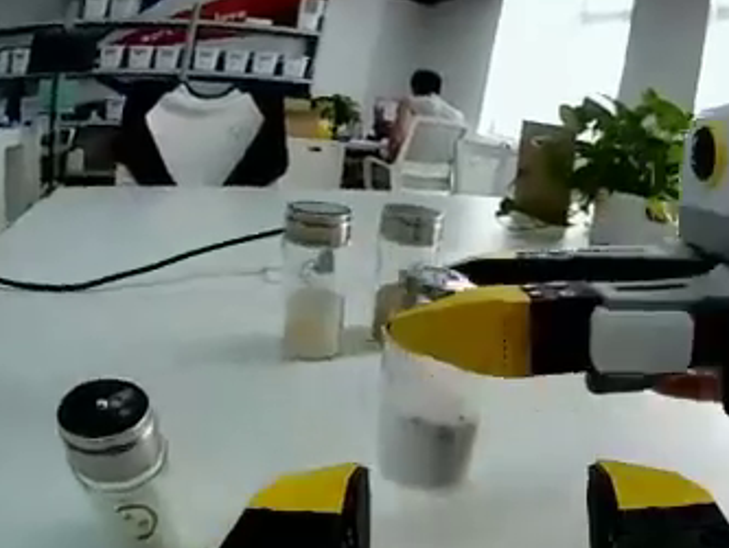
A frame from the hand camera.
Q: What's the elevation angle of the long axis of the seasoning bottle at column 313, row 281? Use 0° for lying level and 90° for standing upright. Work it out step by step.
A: Ends: lower column 314, row 359; upper column 316, row 203
Axis, upper to lower (right, down, forward): [-0.05, 0.95, 0.31]
Up: [0.09, -0.94, -0.33]
Result: 88 degrees
